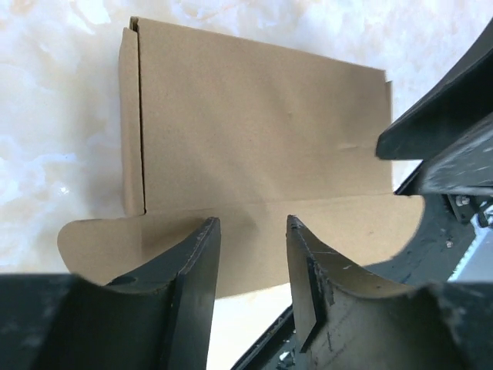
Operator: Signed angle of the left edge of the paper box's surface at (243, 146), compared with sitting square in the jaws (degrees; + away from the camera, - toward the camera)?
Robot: -30
